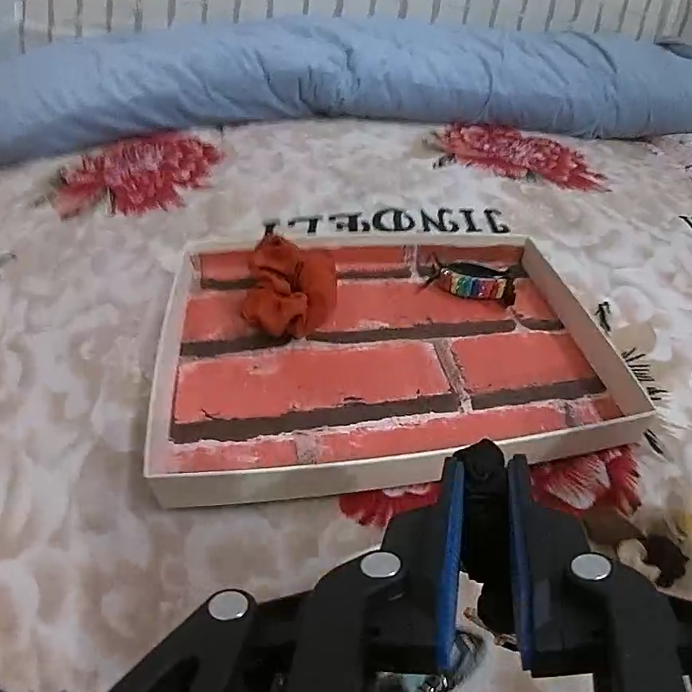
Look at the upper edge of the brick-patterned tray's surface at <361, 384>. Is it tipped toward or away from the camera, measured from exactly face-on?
away from the camera
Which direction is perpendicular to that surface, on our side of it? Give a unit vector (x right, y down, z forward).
(0.03, -0.73, -0.68)
